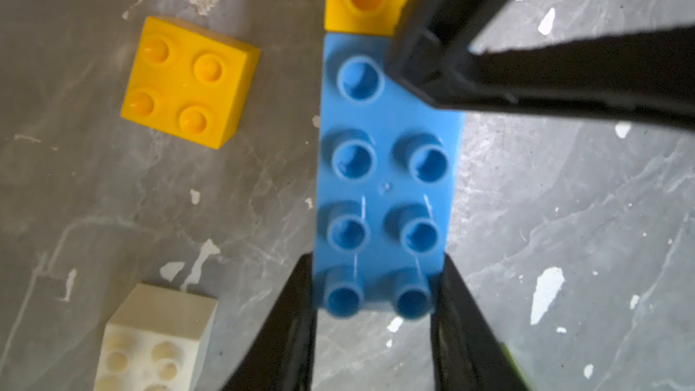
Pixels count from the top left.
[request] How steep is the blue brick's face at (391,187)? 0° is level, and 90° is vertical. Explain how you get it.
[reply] Normal (right, down, forward): (-0.03, 0.45, -0.89)
Up: (0.03, 0.43, -0.90)
Result: 4°
